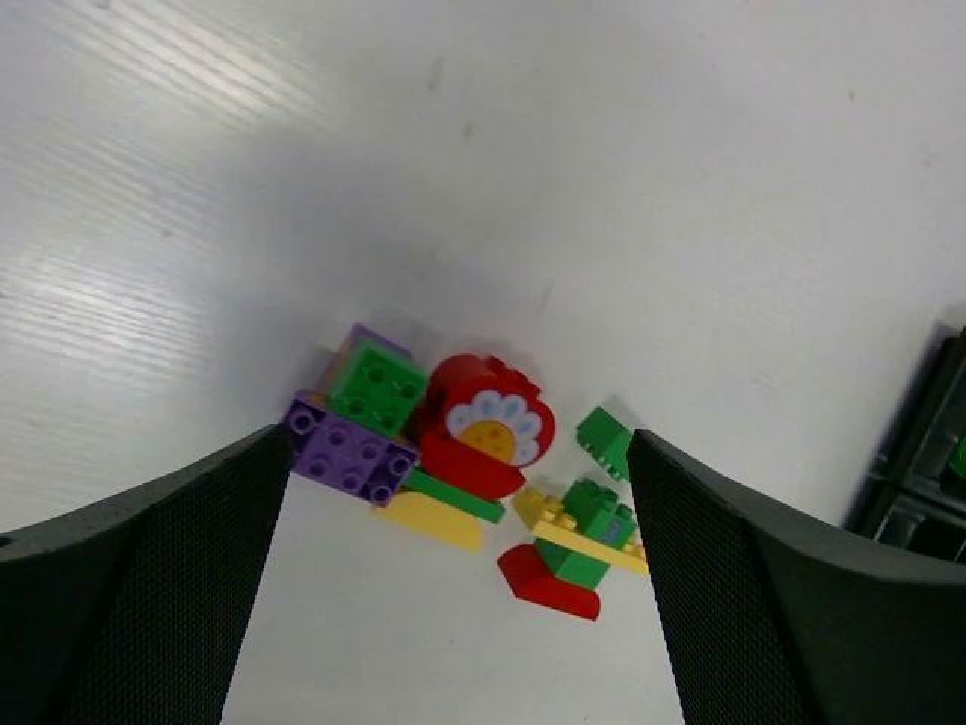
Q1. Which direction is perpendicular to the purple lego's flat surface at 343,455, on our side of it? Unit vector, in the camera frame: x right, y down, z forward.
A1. [0.37, 0.32, -0.88]

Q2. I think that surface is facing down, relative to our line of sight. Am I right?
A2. yes

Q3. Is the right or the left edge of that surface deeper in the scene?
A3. the right edge

